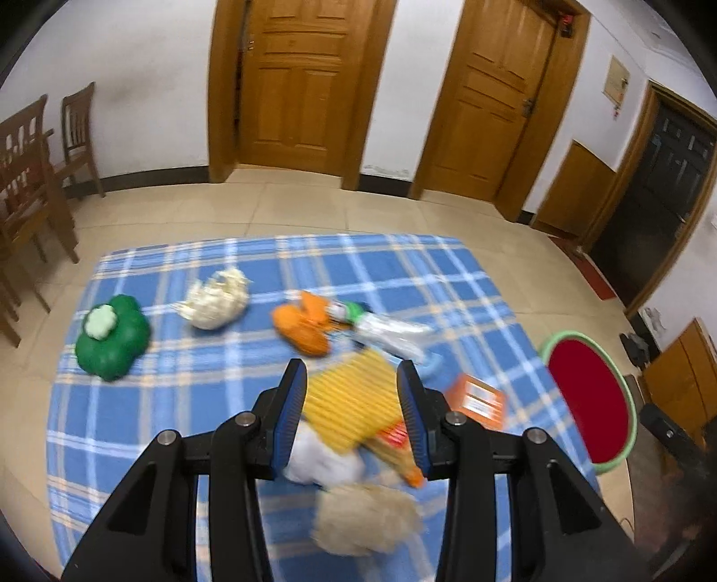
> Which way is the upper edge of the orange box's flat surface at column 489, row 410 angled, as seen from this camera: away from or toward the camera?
Away from the camera
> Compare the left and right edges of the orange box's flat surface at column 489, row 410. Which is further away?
The right edge
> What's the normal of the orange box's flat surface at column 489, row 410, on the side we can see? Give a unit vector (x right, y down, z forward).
(0.26, -0.75, -0.61)
